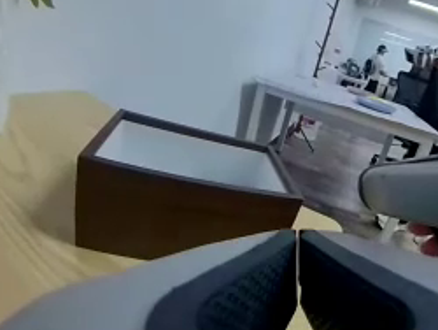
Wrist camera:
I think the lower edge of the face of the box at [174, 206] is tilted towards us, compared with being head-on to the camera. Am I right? No.
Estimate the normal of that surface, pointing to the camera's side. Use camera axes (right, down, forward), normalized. [0.07, 0.46, -0.88]
